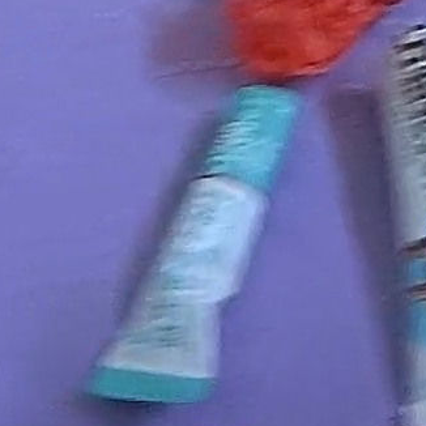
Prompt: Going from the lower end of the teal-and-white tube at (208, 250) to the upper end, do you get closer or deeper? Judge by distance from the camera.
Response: deeper

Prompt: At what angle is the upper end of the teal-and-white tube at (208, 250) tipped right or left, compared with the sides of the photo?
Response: 22° right

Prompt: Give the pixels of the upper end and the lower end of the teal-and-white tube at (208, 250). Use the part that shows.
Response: (271, 81) and (138, 415)

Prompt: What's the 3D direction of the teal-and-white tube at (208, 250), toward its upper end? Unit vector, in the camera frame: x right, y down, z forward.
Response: [0.31, -0.80, 0.51]

